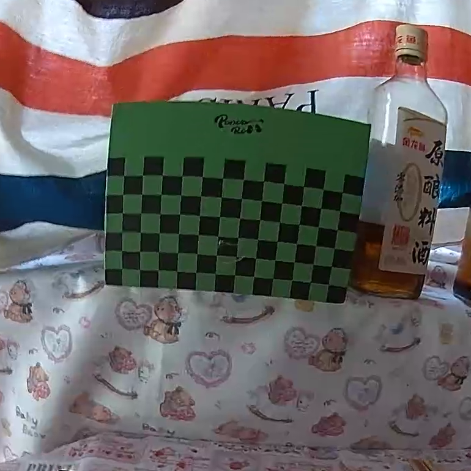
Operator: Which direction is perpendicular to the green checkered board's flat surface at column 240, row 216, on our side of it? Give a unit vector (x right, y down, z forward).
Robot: (0.00, 0.14, -0.99)
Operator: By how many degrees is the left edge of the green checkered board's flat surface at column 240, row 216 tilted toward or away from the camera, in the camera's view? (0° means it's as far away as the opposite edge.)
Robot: 0 degrees
